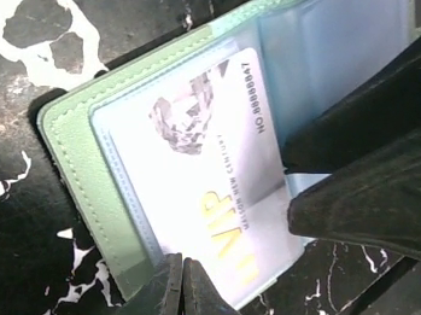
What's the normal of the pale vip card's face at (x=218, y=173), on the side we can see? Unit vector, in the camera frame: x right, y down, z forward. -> [0.59, 0.22, -0.78]
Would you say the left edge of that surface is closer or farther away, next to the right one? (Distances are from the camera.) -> closer
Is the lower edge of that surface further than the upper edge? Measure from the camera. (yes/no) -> yes
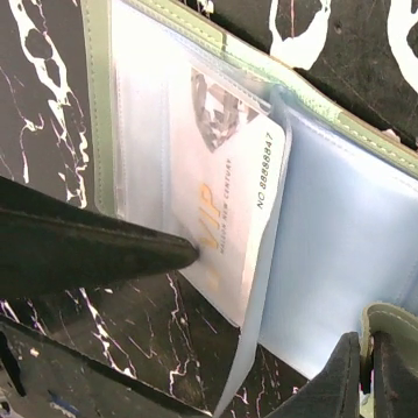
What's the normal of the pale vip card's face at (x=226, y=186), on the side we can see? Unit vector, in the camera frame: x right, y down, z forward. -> [-0.80, 0.30, -0.53]
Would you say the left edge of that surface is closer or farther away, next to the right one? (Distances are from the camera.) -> farther away
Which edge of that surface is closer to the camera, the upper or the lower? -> the upper edge
